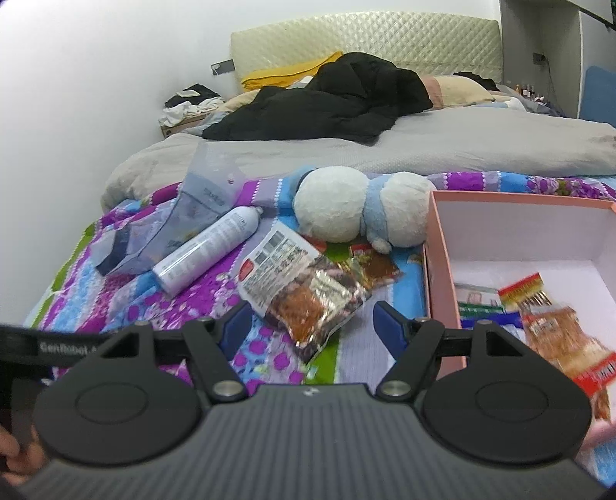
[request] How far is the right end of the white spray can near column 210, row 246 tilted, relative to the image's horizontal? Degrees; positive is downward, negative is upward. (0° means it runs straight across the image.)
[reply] -38
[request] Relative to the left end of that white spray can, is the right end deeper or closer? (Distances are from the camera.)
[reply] Deeper.
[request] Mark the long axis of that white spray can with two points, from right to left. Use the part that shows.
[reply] column 261, row 208 and column 160, row 286
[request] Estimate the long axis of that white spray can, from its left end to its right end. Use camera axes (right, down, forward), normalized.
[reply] (0.59, -0.58, 0.56)
